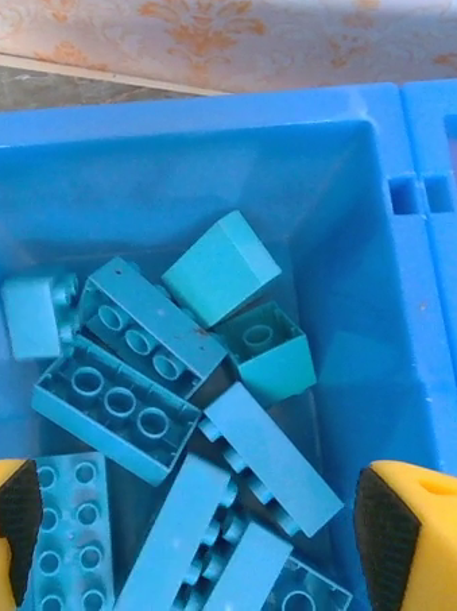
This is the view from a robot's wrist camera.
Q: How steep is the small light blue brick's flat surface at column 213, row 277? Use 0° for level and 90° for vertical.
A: 40 deg
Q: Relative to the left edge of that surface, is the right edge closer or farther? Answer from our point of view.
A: closer
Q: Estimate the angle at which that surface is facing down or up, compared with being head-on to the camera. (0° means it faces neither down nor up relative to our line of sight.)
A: down by 20 deg
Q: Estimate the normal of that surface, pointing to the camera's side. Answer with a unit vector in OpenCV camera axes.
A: (-0.34, 0.36, -0.87)
